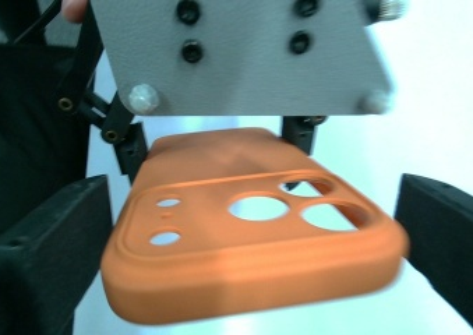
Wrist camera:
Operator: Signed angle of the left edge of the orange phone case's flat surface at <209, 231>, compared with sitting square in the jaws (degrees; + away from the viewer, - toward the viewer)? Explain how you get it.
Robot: Normal (right, down, forward): (-0.04, -0.93, -0.35)
Line between the fingertips: (1.00, 0.01, 0.05)
Result: 4
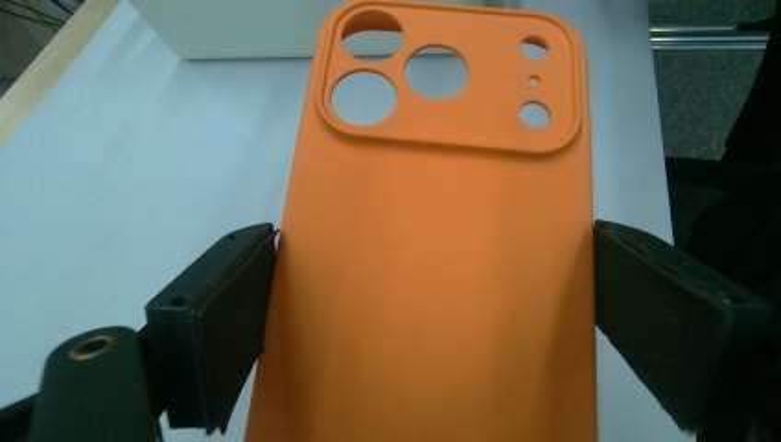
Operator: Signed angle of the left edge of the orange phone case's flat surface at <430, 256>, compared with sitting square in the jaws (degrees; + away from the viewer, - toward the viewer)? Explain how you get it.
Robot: Normal (right, down, forward): (-0.01, -0.27, -0.96)
Line between the fingertips: (1.00, 0.00, 0.00)
Result: 1
